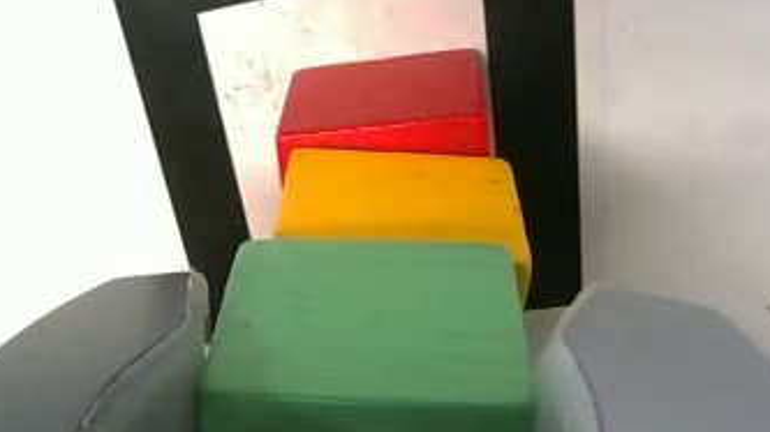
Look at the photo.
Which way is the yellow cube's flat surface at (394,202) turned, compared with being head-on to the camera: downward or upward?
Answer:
Upward
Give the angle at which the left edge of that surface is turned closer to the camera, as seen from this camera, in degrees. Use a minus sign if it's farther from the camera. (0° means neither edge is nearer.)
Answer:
3
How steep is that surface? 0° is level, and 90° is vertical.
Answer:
84 degrees
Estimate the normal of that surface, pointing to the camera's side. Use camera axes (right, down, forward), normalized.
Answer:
x=0.02, y=-0.85, z=-0.52
